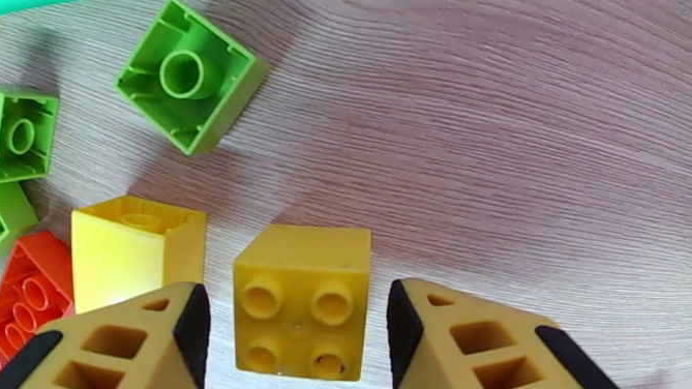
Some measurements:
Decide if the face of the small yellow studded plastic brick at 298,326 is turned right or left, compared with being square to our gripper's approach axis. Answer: left
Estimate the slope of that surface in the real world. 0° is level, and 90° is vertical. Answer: 2 deg
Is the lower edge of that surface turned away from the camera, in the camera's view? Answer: yes
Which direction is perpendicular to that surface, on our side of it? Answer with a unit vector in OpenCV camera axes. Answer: x=-0.03, y=0.16, z=-0.99
